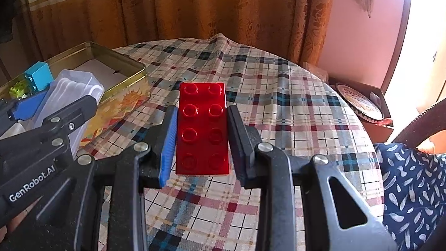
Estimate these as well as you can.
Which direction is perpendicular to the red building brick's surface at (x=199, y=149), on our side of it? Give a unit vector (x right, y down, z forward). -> x=0.03, y=-0.11, z=-0.99
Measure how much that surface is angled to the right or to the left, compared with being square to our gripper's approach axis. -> left by 6°
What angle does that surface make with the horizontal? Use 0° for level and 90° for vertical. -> 35°
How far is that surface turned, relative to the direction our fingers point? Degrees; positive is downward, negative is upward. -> -40
